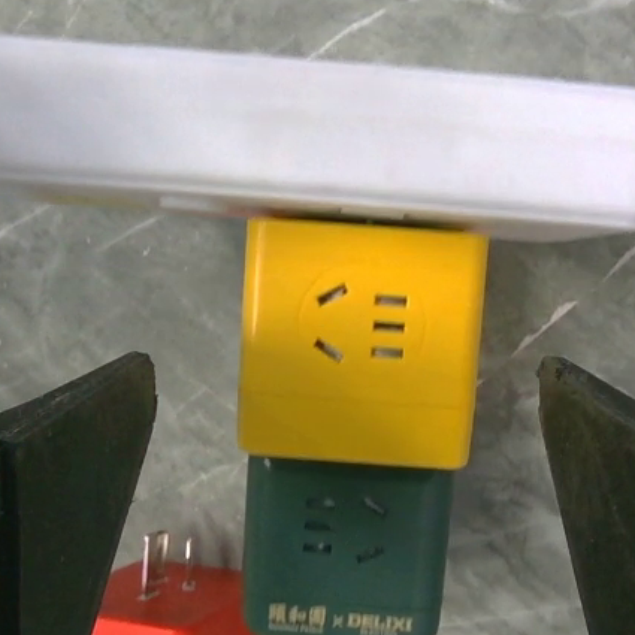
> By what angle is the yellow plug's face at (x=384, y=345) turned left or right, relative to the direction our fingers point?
left by 1°
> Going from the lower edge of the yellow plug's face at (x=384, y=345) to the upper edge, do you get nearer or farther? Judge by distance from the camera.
nearer
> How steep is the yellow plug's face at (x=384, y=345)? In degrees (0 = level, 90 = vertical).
17°
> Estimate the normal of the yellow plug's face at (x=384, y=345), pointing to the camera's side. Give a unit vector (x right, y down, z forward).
(-0.10, 0.13, -0.99)
